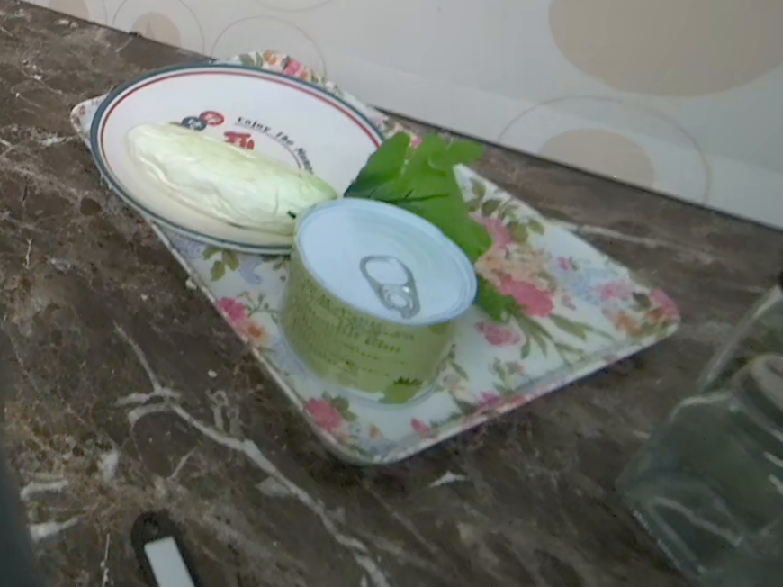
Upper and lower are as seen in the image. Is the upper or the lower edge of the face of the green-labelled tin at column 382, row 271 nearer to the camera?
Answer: Lower
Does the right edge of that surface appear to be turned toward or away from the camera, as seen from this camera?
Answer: Away
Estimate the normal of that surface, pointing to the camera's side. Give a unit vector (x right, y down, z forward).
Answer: (0.23, -0.64, -0.73)
